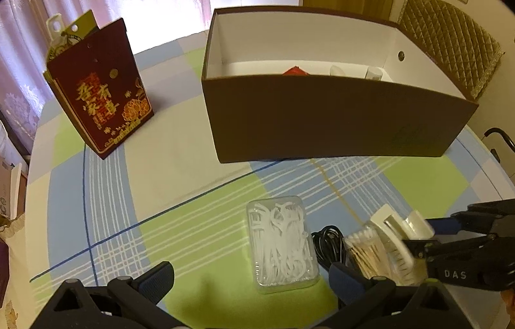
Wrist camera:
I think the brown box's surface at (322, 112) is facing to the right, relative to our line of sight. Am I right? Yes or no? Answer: yes
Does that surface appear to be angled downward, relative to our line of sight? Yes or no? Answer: yes
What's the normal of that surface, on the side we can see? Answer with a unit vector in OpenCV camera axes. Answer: (0.08, 0.81, -0.59)
